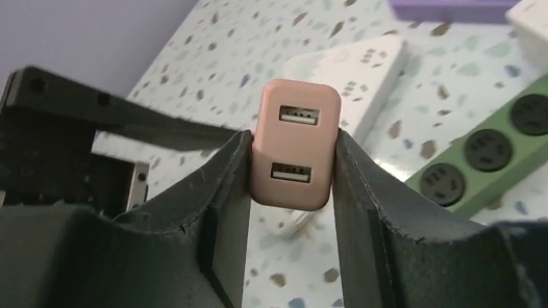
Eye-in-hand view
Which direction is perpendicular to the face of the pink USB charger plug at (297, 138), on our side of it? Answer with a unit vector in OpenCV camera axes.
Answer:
(-0.08, 0.01, -1.00)
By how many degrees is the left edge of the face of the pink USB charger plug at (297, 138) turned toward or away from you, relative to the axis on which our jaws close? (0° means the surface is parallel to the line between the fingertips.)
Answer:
2 degrees away
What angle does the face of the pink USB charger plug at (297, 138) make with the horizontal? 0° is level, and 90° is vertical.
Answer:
40 degrees
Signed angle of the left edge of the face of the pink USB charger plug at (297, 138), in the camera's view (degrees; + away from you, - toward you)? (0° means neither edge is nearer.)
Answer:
1
